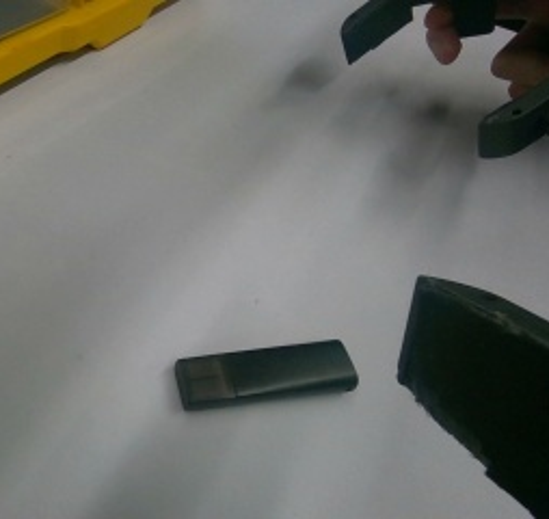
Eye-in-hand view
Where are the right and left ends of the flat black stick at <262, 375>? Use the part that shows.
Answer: <353, 360> and <177, 390>
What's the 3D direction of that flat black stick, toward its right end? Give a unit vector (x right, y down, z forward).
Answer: [0.88, -0.11, 0.47]
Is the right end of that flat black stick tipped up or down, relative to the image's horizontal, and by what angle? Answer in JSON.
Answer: {"direction": "up", "degrees": 10}
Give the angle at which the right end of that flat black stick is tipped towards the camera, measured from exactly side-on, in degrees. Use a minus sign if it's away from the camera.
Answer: -25
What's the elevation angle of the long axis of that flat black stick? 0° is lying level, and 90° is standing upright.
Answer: 3 degrees
